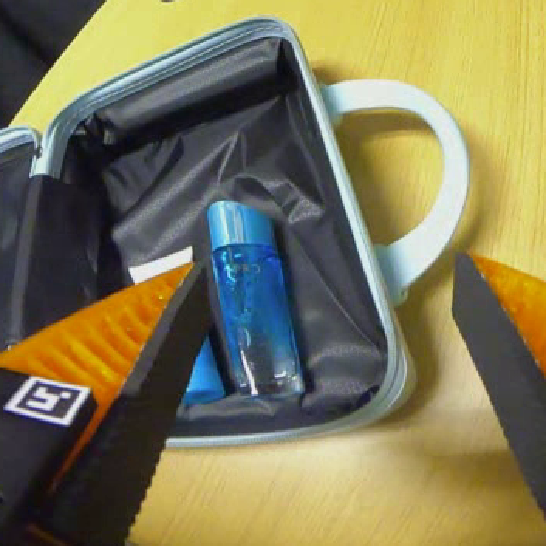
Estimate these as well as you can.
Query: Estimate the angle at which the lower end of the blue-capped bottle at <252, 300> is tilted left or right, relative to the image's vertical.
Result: 10 degrees right
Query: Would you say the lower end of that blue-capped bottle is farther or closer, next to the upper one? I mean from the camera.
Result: closer
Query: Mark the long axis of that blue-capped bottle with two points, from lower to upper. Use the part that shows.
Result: <272, 398> and <237, 200>
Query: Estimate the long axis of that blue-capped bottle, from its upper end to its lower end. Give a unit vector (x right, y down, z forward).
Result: [0.14, 0.95, -0.28]
